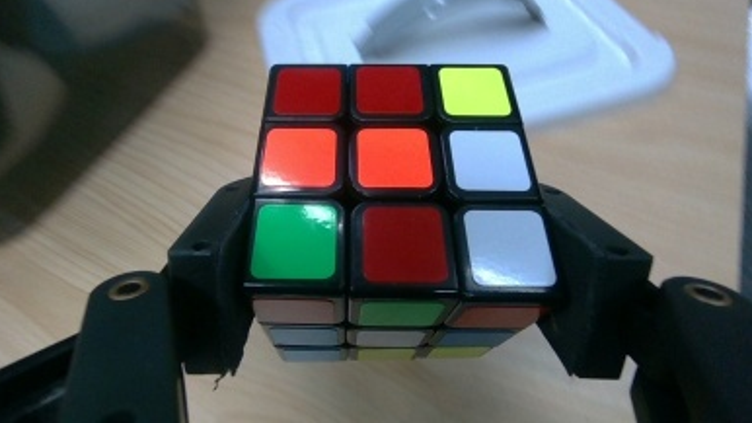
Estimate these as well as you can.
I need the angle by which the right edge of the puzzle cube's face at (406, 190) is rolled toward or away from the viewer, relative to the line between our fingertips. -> 1 degree toward.
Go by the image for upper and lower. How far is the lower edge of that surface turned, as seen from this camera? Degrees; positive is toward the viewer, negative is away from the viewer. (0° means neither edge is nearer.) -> 31
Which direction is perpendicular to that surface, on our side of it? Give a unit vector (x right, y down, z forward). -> [0.05, -0.47, -0.88]
